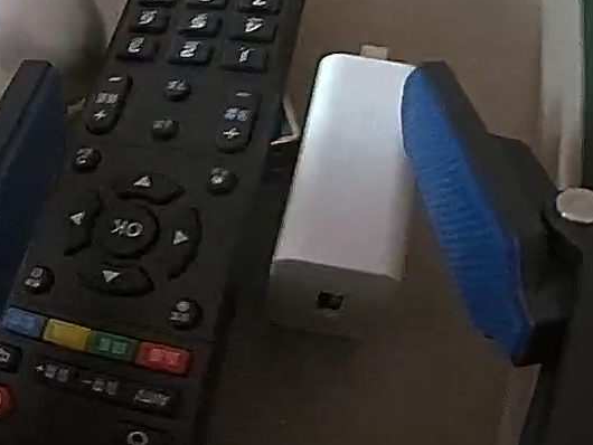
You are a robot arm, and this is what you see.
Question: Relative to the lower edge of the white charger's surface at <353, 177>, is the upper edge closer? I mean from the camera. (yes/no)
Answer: No.

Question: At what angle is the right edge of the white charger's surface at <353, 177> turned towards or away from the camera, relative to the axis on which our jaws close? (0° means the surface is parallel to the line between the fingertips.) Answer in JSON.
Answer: {"direction": "towards", "degrees": 3}

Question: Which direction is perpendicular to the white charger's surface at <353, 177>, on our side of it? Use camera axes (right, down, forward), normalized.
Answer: x=0.02, y=-0.43, z=-0.90

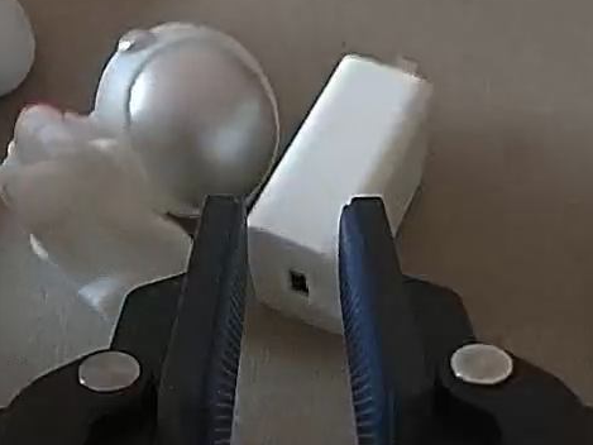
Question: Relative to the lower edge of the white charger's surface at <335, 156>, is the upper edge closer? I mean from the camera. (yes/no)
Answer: No.

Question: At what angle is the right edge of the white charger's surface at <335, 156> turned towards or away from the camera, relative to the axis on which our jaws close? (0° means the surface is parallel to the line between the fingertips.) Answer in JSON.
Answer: {"direction": "towards", "degrees": 6}

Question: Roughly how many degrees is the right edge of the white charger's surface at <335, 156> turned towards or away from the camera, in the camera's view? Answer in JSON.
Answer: {"direction": "towards", "degrees": 4}

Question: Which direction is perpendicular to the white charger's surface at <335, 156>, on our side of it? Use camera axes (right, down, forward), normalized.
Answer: x=-0.09, y=-0.49, z=-0.86

